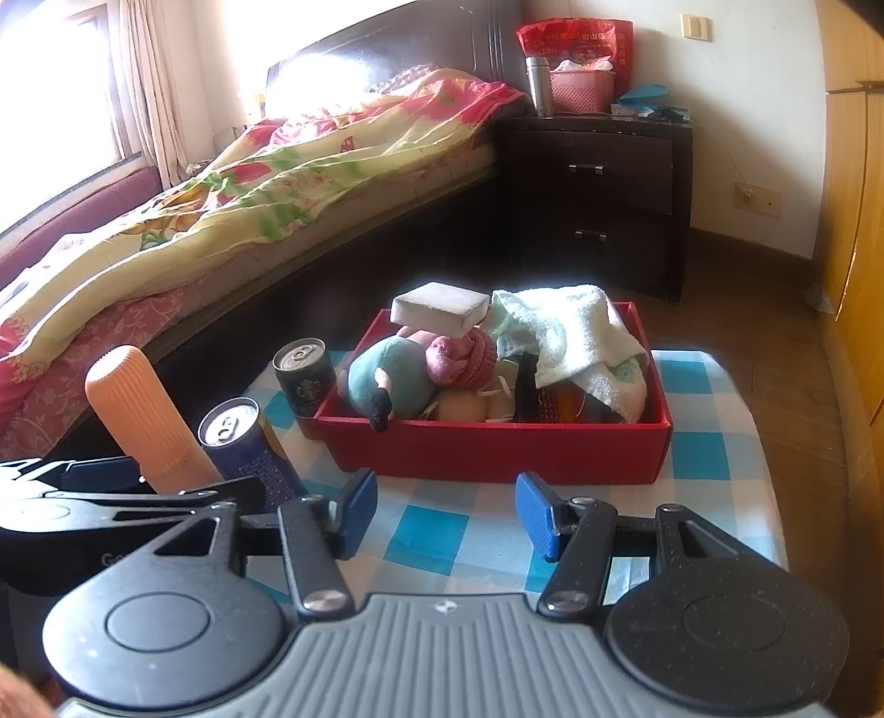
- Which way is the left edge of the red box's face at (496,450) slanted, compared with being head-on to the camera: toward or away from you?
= away from me
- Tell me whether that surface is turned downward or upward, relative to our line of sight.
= downward
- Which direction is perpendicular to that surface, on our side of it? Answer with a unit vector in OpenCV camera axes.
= [-0.20, 0.58, -0.79]
